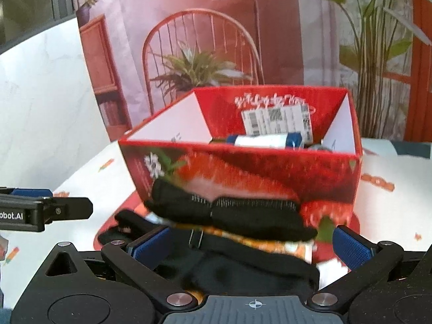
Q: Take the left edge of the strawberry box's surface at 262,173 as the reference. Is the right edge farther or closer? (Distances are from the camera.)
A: closer
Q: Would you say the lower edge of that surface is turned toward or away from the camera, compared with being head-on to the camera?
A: away from the camera
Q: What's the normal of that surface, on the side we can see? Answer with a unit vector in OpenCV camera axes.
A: (-0.42, 0.52, -0.74)
